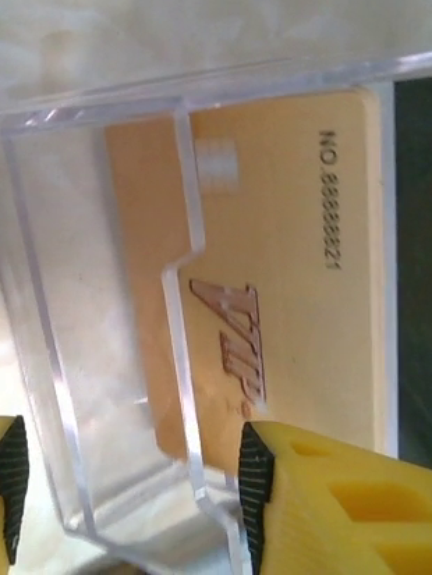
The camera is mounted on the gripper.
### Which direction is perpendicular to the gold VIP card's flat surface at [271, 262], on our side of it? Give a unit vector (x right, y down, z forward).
[-0.52, 0.37, -0.77]

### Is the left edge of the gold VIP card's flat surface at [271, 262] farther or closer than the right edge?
farther

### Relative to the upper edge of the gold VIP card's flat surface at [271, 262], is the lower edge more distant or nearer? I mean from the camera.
more distant

